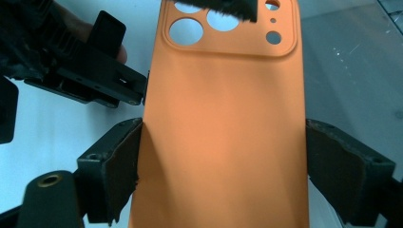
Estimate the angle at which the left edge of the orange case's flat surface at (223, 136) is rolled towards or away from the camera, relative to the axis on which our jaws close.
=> 2° away.
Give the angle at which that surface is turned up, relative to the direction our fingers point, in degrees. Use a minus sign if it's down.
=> 28
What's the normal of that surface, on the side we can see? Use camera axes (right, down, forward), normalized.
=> x=-0.02, y=-0.17, z=-0.99
